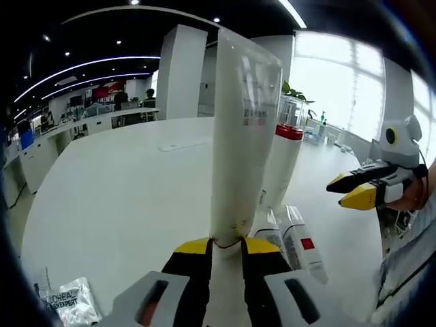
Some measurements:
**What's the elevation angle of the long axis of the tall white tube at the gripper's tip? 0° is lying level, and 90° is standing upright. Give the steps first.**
Ends: lower (228, 247); upper (250, 30)
Axis, upper to lower (right, down, forward): [-0.04, 0.91, 0.40]
Up: [0.08, -0.90, -0.42]
Result: 87°

